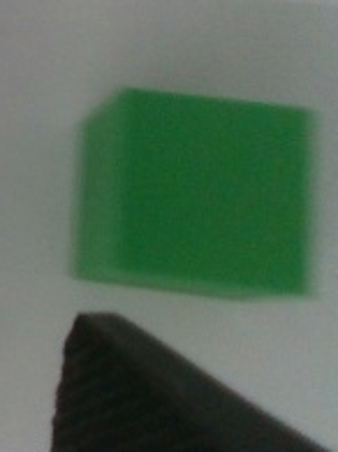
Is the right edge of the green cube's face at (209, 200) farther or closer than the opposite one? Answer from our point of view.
Farther.

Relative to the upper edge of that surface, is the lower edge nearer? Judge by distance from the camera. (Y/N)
Y

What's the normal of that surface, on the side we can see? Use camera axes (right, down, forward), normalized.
x=0.26, y=-0.13, z=-0.96

